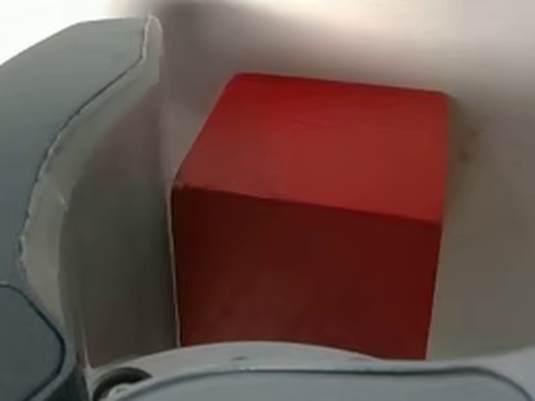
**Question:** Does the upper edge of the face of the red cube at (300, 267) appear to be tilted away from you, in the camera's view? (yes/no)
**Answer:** No

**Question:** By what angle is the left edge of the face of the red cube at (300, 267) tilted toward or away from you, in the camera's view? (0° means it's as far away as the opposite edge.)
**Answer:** Away by 7 degrees

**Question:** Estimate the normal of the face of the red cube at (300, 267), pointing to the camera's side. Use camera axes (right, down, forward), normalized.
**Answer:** x=-0.14, y=0.51, z=-0.85

